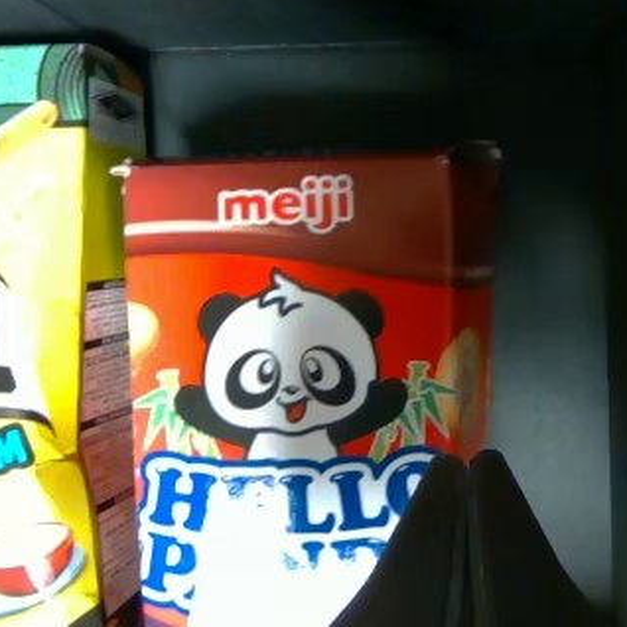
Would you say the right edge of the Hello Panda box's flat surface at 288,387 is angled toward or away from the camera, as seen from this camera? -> toward the camera
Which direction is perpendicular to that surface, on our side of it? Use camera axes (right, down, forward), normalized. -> x=-0.16, y=0.06, z=-0.99
